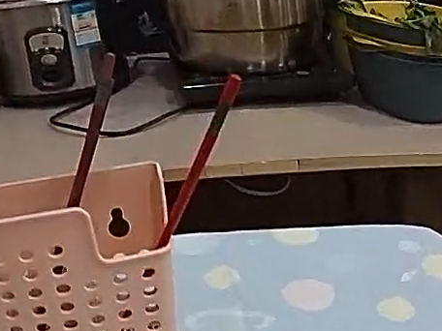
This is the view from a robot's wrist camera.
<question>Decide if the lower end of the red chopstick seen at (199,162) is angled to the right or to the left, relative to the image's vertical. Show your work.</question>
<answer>Ends: lower (158,250); upper (237,74)
Result: to the left</answer>
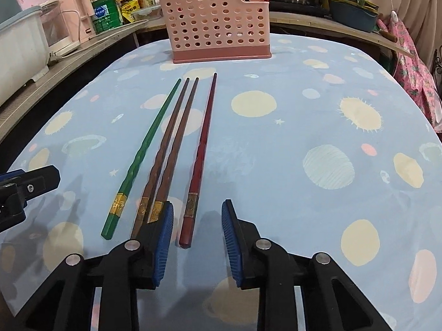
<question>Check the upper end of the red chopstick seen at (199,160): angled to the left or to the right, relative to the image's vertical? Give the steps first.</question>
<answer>Ends: upper (215,73); lower (183,248)
Result: to the right</answer>
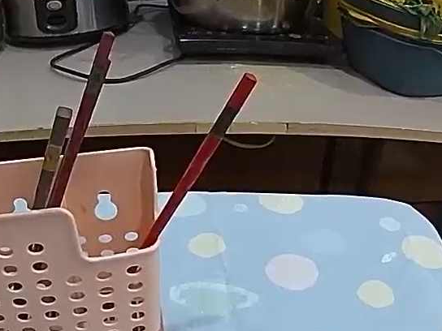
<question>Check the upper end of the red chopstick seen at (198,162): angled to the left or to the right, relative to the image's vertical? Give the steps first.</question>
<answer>Ends: upper (252,74); lower (143,249)
Result: to the right</answer>
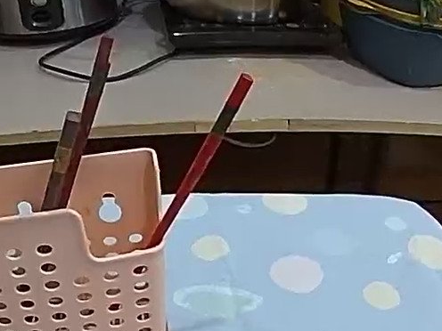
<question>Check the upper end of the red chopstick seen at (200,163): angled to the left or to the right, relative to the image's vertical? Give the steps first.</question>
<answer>Ends: upper (249,75); lower (148,250)
Result: to the right</answer>
